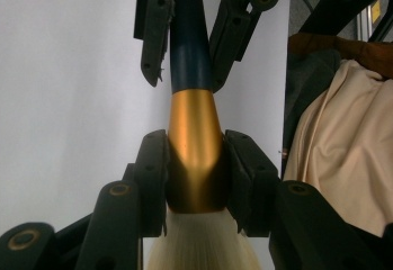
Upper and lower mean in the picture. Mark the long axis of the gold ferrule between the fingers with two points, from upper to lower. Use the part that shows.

(192, 89) and (197, 213)

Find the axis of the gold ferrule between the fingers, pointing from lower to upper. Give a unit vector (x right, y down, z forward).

x=-0.04, y=-1.00, z=0.05

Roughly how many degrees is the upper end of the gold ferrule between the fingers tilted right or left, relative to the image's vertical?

2 degrees left

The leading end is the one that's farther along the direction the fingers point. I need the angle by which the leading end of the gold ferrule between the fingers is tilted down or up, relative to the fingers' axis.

69 degrees up

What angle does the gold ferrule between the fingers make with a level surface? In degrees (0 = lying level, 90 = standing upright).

8 degrees

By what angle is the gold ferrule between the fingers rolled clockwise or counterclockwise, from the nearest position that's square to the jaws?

2 degrees counterclockwise

